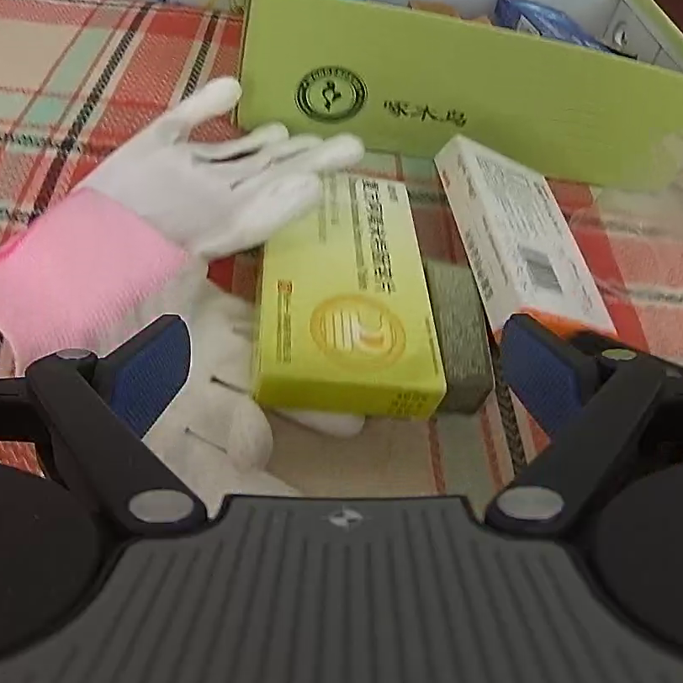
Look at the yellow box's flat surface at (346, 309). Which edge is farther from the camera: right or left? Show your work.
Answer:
Normal (right, down, forward): (0.25, -0.59, -0.77)
Result: right
